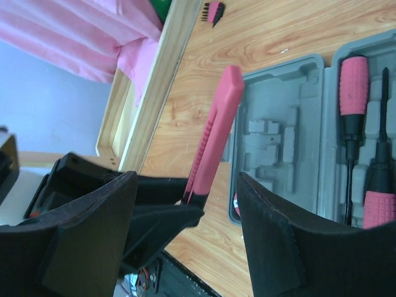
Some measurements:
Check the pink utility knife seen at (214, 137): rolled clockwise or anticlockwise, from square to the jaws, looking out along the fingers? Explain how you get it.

Ends: upper (237, 66); lower (191, 205)
Axis, lower to upper (right, down, forward): [0.23, -0.79, -0.57]
Fingers: [0.00, -0.77, 0.64]
Result: Clockwise.

